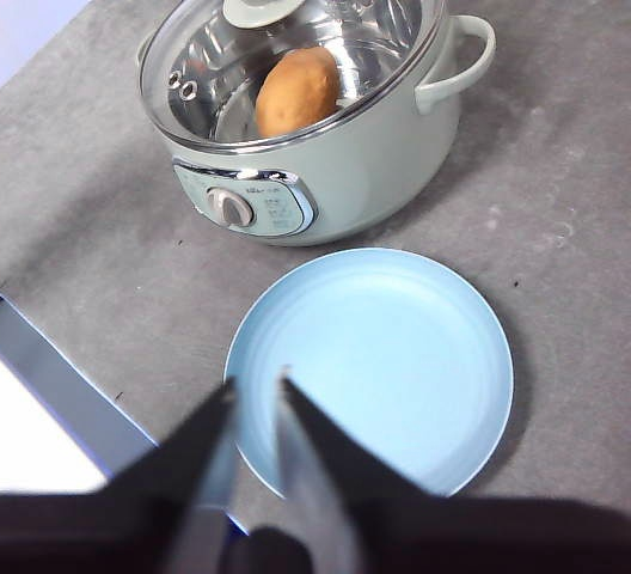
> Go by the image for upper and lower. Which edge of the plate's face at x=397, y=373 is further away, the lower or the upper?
Upper.
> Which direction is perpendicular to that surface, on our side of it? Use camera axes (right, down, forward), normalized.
x=-0.26, y=-0.46, z=-0.85
